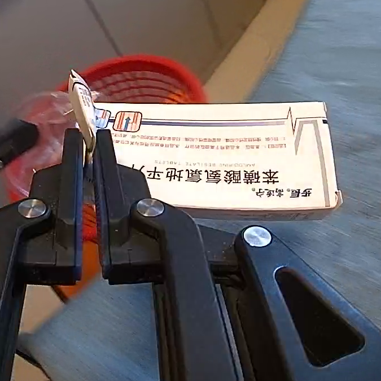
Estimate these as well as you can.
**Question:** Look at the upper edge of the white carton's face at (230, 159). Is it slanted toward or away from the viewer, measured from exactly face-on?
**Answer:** away from the viewer

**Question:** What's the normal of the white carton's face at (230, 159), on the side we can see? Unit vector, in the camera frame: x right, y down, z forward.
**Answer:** x=0.01, y=-0.39, z=-0.92

